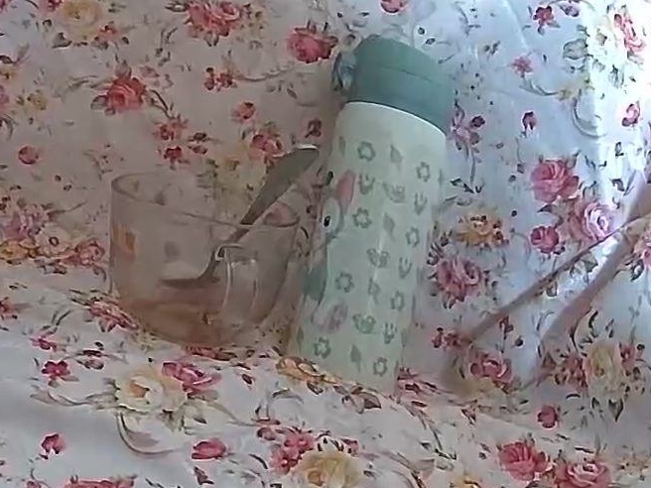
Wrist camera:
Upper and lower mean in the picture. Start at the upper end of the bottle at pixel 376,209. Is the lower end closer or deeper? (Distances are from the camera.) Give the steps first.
Ends: lower 340,376; upper 399,42
Axis, upper to lower (right, down, forward): [-0.24, 0.97, -0.08]
Result: closer
